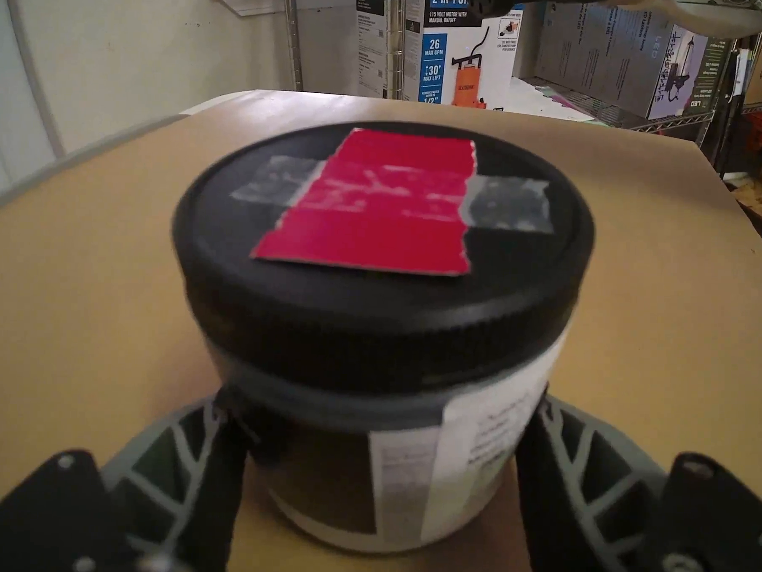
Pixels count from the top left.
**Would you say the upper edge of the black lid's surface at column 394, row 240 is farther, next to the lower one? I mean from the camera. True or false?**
true

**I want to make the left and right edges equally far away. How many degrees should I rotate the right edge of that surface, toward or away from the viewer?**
turn it toward the viewer by 5 degrees

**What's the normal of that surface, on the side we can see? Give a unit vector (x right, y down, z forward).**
x=0.03, y=-0.71, z=-0.70

